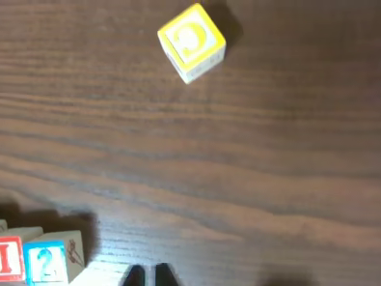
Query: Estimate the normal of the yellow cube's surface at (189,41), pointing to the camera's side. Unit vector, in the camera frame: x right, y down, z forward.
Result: x=-0.07, y=-0.01, z=-1.00
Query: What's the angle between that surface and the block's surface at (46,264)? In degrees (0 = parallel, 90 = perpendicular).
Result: 8 degrees
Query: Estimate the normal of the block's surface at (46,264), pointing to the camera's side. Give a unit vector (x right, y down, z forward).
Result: x=0.08, y=-0.02, z=-1.00
